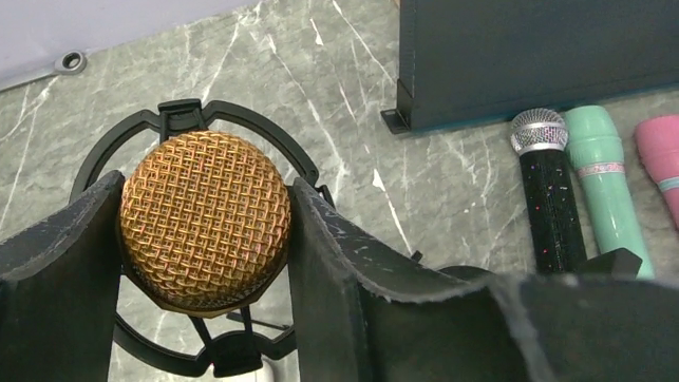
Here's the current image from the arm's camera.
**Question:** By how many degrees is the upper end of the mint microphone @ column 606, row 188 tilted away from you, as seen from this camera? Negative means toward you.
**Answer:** 8

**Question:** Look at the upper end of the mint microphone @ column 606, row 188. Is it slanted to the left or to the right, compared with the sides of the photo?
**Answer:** Left

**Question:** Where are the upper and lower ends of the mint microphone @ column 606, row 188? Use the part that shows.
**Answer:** column 584, row 106 and column 631, row 278

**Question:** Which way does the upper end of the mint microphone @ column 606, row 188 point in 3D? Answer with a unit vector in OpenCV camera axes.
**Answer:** x=-0.07, y=-0.98, z=0.18

